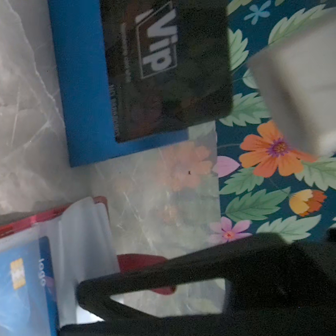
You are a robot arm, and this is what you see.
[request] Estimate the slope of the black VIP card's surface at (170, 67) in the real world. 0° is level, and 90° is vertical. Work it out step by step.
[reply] Normal (right, down, forward): [0.26, 0.01, -0.97]
Up: [0.97, -0.13, -0.23]
Result: 62 degrees
